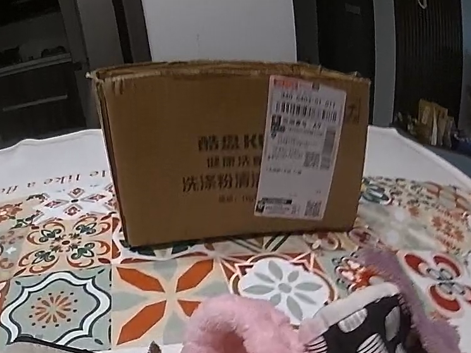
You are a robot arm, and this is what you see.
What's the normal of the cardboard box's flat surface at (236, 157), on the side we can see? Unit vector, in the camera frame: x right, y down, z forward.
(0.32, 0.35, -0.88)
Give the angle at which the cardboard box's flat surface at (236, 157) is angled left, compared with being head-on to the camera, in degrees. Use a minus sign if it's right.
-20
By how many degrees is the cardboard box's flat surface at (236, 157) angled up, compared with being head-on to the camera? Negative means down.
-19
